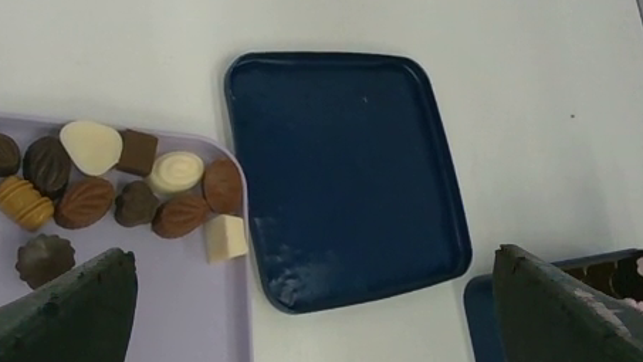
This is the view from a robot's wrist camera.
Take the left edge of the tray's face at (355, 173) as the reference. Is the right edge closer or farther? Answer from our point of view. farther
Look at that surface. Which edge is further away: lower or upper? the upper edge
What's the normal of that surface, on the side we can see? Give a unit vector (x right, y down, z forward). [0.51, -0.26, -0.82]
